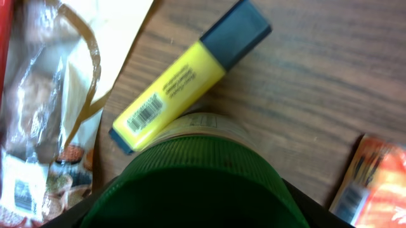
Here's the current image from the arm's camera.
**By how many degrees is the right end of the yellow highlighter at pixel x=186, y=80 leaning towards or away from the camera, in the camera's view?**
10° towards

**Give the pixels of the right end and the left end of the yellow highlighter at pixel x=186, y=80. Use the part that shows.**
x=258, y=11 and x=118, y=146

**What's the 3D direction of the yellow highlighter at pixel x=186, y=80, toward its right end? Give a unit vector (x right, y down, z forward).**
x=0.73, y=-0.66, z=-0.19

